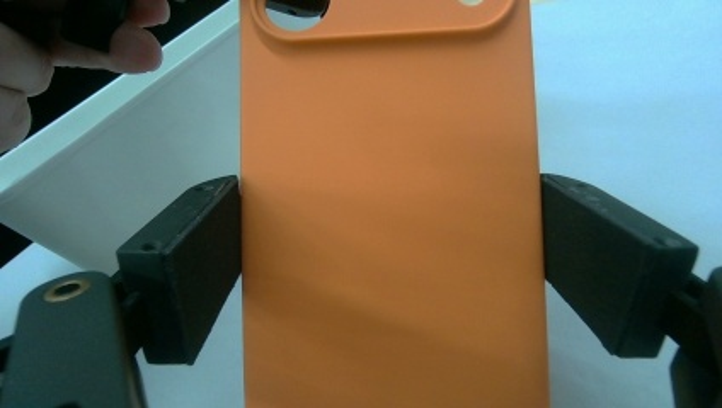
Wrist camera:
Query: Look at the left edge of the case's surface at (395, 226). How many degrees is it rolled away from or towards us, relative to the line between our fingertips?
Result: Away by 4°
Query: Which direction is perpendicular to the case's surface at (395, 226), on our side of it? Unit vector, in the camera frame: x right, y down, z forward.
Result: [-0.06, -0.19, -0.98]
